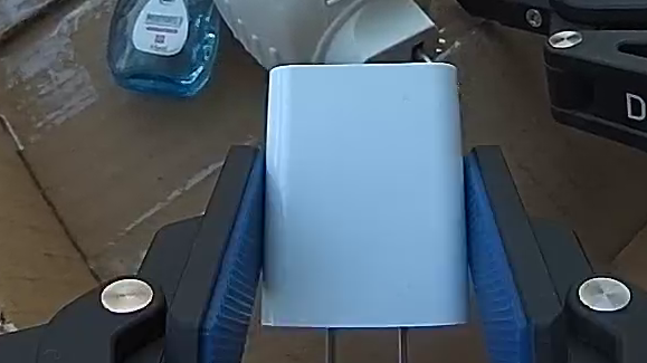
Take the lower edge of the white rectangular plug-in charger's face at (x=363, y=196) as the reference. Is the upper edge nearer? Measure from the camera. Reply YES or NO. NO
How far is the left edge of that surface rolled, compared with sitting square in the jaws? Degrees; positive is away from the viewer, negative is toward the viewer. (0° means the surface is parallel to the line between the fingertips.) 4
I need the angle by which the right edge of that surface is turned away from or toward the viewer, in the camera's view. Toward by 3 degrees
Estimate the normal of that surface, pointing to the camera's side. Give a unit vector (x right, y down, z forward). [-0.11, -0.18, -0.98]
